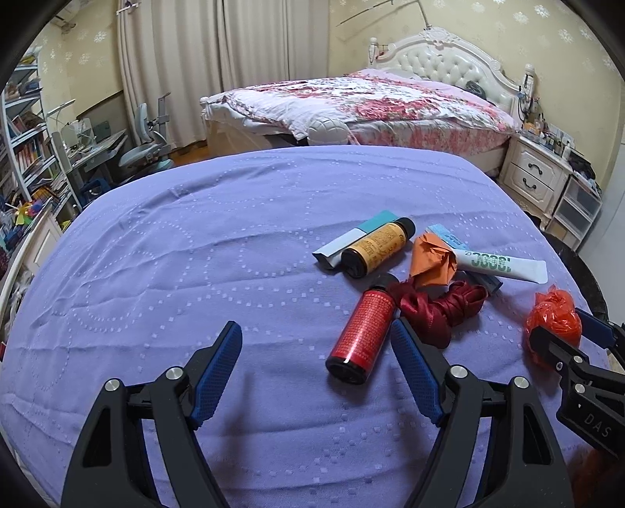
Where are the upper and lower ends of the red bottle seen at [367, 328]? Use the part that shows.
[392, 275] and [340, 380]

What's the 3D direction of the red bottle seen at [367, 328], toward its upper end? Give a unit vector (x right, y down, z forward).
(0.50, -0.60, 0.62)

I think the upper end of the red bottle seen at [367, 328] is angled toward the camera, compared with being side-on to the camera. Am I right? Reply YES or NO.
NO

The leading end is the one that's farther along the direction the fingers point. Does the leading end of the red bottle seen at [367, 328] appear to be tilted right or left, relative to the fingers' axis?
Right

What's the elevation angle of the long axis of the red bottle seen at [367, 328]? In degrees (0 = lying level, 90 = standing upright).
3°

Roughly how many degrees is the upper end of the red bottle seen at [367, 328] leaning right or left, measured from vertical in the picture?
26° right

